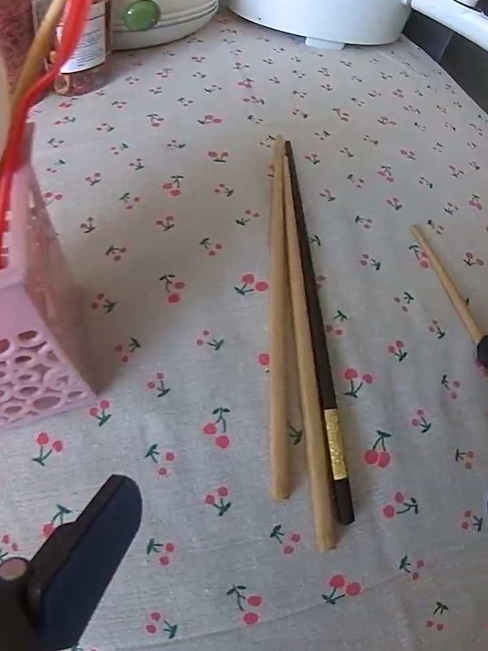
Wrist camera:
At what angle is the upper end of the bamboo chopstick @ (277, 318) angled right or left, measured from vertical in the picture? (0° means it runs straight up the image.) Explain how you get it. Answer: Ends: upper (280, 136); lower (280, 499)
Result: 0°
